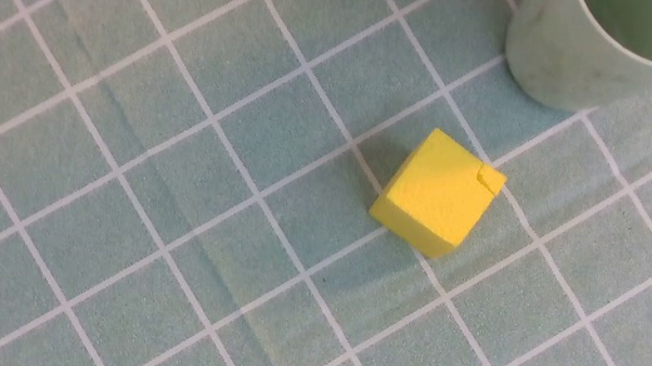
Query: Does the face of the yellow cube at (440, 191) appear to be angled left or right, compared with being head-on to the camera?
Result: Right
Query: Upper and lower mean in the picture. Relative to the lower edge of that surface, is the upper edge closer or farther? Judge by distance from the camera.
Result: Farther
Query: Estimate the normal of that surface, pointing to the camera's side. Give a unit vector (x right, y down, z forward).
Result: [0.15, -0.24, -0.96]
